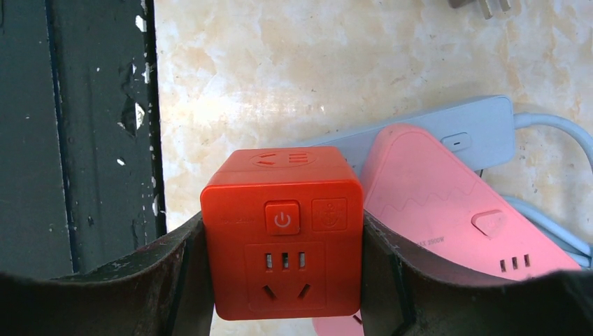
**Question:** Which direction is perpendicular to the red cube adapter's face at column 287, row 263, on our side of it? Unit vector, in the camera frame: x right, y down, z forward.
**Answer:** [0.02, 0.23, -0.97]

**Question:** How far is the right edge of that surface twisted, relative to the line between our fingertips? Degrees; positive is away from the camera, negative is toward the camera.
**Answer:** 1

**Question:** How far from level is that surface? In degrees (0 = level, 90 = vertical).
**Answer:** 7°

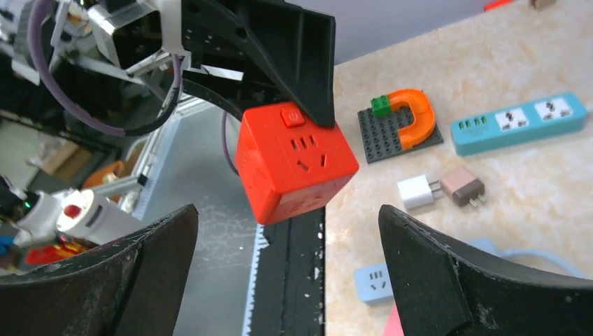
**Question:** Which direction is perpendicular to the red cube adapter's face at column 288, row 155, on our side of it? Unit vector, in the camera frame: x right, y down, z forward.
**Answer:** [0.27, -0.43, -0.86]

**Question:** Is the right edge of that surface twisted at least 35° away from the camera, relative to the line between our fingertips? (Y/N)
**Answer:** N

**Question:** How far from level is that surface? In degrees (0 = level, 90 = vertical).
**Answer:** 42°

